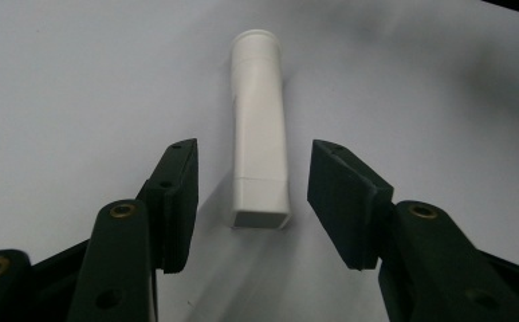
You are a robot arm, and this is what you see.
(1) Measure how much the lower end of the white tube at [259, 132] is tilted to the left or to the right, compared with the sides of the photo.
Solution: To the right by 4 deg
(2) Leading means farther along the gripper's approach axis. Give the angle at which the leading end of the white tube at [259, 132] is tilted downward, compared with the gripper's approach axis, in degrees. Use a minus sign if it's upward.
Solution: -45
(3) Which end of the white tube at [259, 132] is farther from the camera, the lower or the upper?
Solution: The upper end
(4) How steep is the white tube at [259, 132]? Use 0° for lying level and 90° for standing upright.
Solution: 5 deg
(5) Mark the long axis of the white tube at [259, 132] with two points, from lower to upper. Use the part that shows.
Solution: [265, 229] and [252, 30]
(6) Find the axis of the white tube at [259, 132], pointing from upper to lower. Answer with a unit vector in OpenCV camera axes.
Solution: x=0.06, y=0.89, z=-0.45
